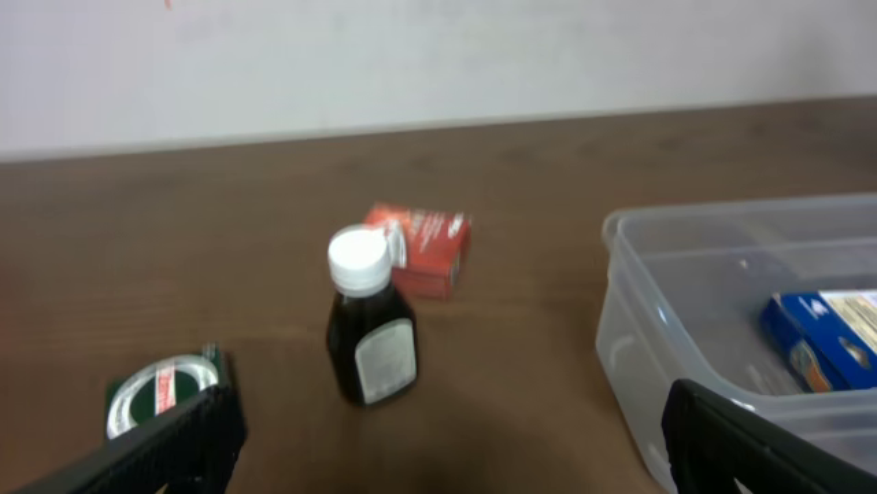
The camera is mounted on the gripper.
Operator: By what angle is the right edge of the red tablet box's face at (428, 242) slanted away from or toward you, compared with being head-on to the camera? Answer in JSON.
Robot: {"direction": "toward", "degrees": 3}
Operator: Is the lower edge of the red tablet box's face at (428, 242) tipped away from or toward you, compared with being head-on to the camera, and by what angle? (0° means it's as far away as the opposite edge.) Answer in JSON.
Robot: {"direction": "toward", "degrees": 45}
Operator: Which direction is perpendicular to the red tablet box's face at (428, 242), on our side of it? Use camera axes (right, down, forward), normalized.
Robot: x=-0.02, y=-0.70, z=-0.71
